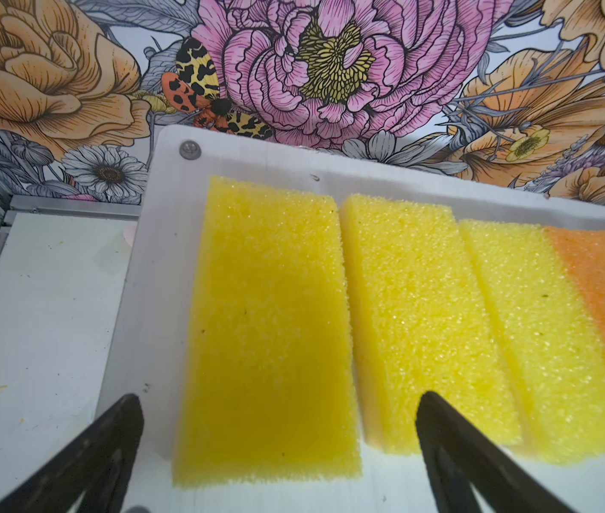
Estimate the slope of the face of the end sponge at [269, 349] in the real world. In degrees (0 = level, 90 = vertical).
1 deg.
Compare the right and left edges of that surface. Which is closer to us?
Left.
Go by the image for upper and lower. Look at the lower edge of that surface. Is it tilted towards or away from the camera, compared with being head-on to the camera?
Towards.
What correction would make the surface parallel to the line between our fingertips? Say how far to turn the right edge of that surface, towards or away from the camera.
Turn it 13 deg towards the camera.
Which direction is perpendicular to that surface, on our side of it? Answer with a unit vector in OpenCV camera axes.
[0.30, -0.42, -0.86]
